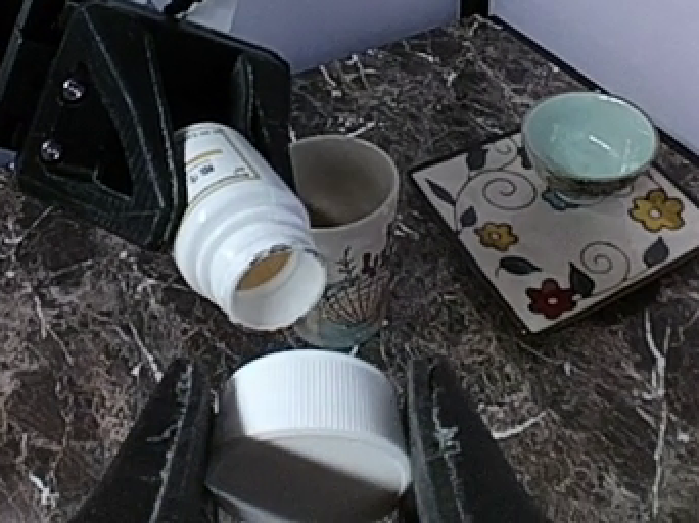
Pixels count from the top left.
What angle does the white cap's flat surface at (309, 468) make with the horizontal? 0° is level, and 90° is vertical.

71°

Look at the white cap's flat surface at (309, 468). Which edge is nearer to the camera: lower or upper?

The upper edge

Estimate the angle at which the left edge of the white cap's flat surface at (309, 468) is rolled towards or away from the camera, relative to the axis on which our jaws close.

1° towards the camera

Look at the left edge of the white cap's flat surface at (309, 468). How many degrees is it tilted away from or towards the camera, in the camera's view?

1° towards the camera

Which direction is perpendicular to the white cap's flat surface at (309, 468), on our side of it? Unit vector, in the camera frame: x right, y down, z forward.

[0.06, 0.49, -0.87]

